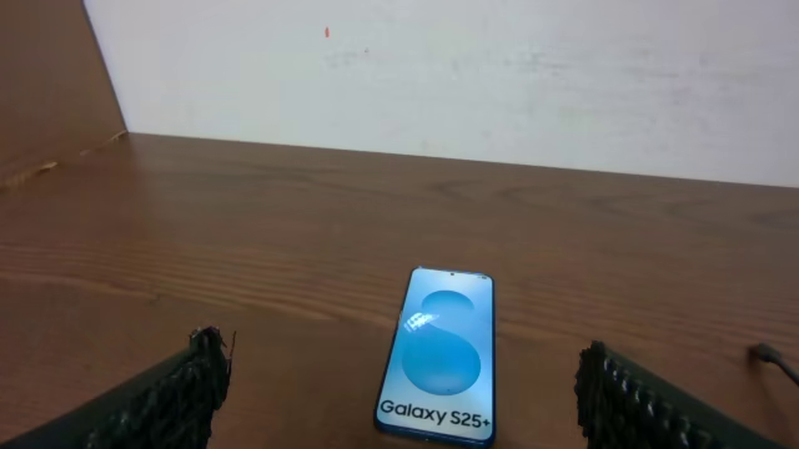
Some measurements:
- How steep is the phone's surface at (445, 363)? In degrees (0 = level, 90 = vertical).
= 1°.
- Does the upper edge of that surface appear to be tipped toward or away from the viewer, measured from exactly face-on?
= Away.
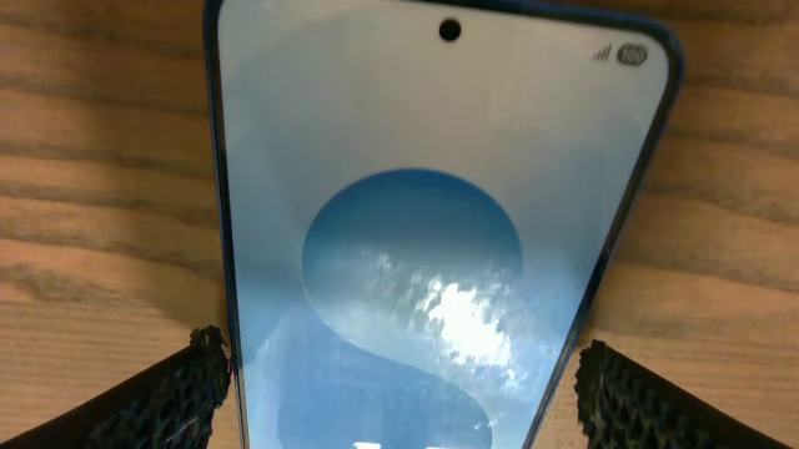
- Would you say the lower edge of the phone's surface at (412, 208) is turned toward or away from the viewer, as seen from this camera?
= Away.
